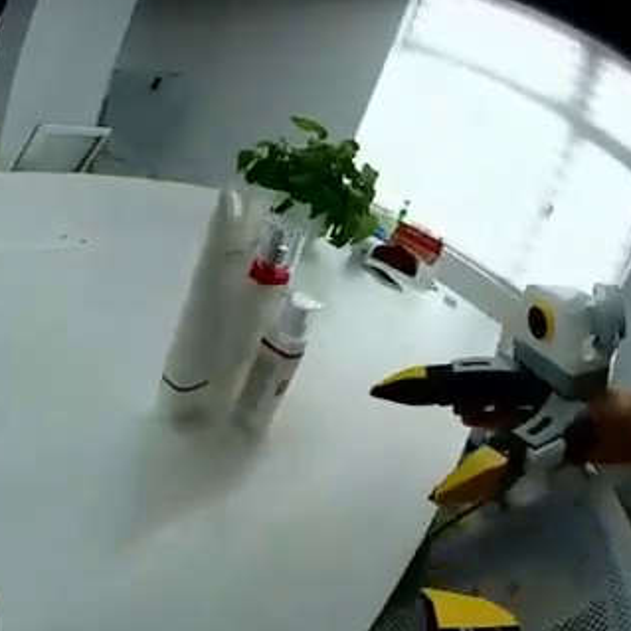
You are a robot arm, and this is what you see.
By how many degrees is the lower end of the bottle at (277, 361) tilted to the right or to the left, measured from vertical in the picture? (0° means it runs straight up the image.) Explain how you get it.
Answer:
Ends: lower (247, 427); upper (306, 294)
Result: 24 deg left
